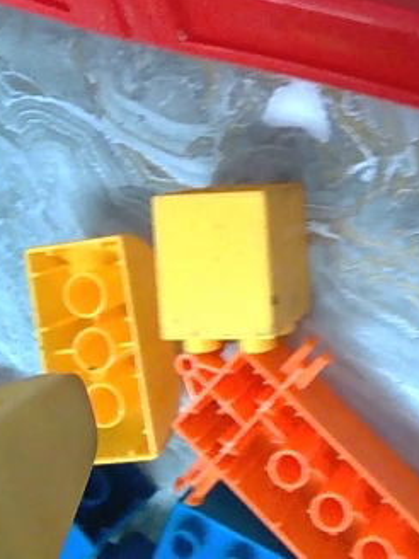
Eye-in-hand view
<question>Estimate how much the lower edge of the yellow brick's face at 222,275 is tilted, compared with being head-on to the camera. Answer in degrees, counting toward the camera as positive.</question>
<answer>-11</answer>
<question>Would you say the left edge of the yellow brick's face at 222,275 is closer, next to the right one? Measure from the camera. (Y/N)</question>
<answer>N</answer>
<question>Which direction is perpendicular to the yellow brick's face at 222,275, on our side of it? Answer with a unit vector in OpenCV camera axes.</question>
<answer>(-0.43, 0.18, -0.88)</answer>
